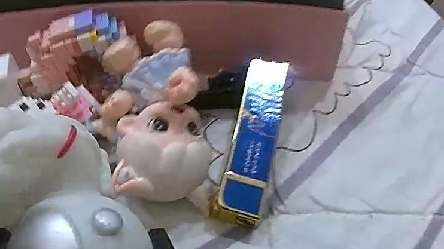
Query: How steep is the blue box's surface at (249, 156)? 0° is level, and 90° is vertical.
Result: 15°
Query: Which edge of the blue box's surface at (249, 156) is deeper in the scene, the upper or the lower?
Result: the upper edge
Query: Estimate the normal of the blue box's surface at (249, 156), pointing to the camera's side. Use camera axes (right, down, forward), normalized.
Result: x=0.08, y=-0.42, z=-0.91
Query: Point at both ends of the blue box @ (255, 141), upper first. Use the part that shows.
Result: (271, 59) and (232, 223)
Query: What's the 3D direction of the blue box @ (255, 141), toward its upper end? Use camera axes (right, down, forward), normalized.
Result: x=0.25, y=-0.87, z=0.42
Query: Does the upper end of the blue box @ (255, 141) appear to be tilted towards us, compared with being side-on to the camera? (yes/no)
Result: no
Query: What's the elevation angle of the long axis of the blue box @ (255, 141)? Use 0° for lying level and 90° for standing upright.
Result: 15°
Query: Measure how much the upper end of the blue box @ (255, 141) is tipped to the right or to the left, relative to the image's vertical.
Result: 13° to the right
